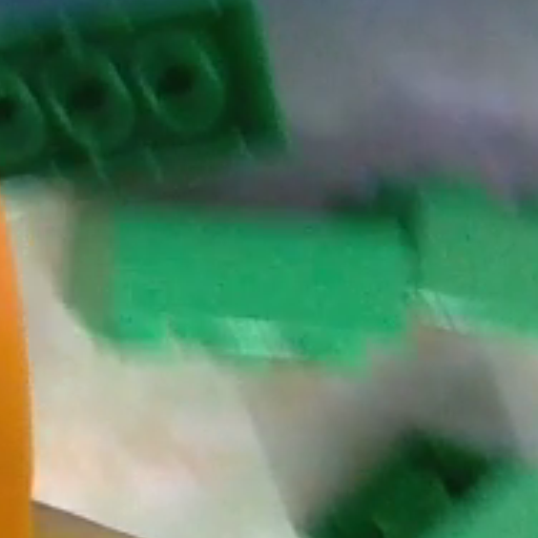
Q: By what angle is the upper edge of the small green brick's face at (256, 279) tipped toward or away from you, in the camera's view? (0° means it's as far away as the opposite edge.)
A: toward by 2°
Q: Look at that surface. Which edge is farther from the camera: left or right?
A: right
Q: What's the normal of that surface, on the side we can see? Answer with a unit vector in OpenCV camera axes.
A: (0.38, 0.02, -0.93)
